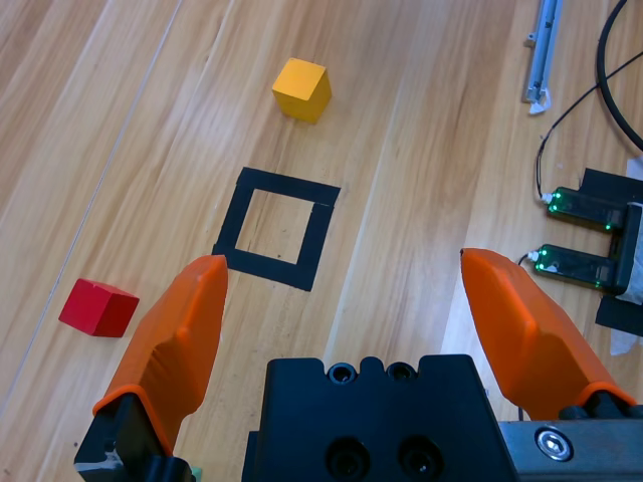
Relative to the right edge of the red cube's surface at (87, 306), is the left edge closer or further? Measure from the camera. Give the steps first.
Normal (right, down, forward): (-0.16, -0.24, -0.96)
Result: further
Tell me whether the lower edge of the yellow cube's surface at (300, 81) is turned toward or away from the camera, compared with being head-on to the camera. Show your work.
Normal (right, down, forward): (-0.16, -0.25, -0.95)
Result: toward
